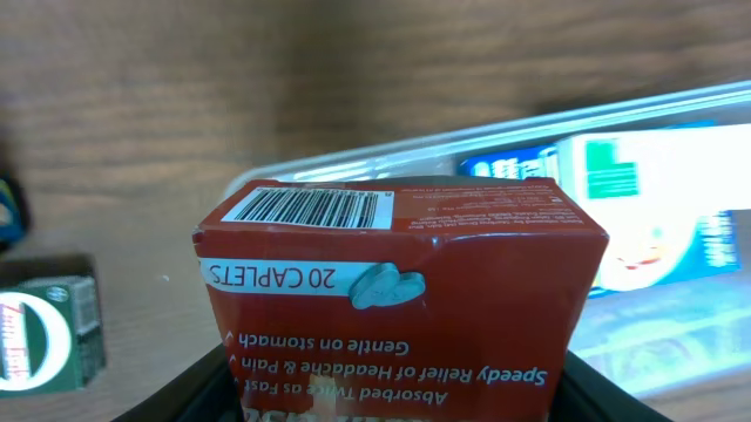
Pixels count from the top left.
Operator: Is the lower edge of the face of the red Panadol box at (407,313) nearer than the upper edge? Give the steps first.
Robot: Normal (right, down, forward): x=-0.02, y=0.33, z=-0.94
Result: No.
